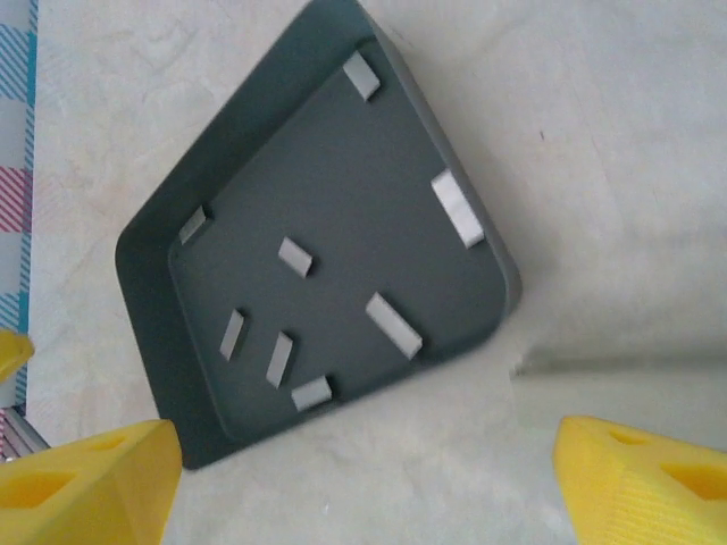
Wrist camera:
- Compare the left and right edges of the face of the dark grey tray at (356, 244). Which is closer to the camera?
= Right.
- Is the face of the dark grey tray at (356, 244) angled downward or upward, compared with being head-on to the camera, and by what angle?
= 0 degrees.
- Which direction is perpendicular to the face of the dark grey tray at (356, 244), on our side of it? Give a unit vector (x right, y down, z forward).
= [-0.59, 0.05, -0.81]
